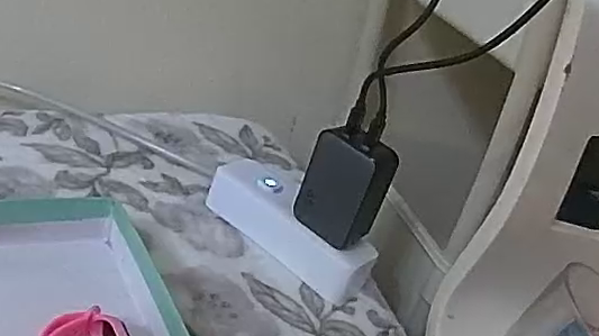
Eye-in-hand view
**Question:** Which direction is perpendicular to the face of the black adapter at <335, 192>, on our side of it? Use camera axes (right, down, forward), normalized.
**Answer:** [-0.48, 0.20, -0.85]

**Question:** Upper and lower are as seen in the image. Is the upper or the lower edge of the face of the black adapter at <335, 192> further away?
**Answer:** lower

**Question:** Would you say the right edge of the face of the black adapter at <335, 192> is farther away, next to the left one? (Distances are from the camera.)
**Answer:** no

